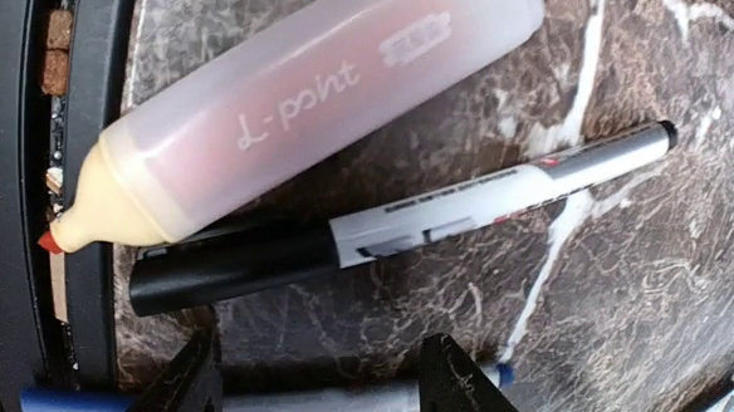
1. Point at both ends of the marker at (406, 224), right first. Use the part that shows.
(676, 131) and (128, 287)
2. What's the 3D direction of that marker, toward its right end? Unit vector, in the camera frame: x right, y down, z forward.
[0.95, -0.24, 0.20]
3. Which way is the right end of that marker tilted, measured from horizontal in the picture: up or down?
up
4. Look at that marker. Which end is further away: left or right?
right
